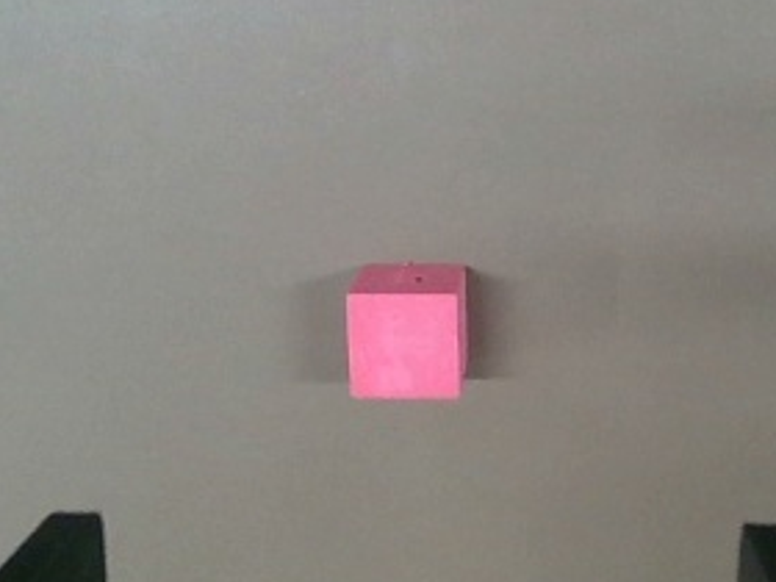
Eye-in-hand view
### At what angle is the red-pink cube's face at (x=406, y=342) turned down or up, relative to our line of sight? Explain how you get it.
Normal (right, down, forward): [-0.12, 0.26, -0.96]
Result: Down by 18°.

